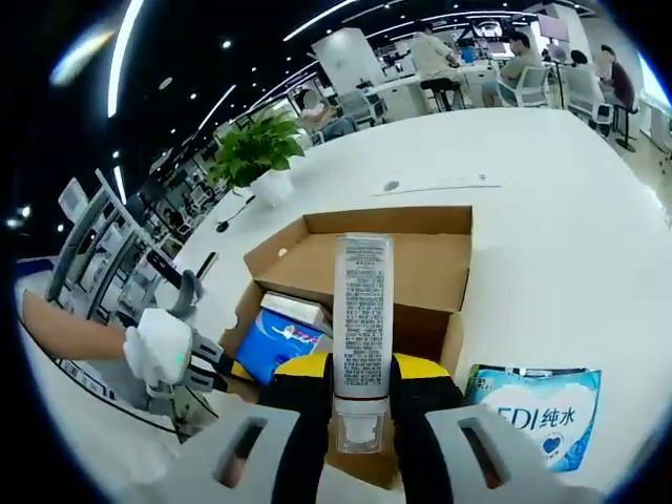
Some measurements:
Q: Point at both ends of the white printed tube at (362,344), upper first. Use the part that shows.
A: (364,233) and (359,453)
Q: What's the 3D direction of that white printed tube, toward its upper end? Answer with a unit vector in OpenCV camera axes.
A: (0.03, -0.98, 0.19)
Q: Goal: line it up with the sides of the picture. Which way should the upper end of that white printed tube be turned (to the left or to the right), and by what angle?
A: Turn it left by 1 degree
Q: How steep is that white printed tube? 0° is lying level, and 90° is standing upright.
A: 30 degrees
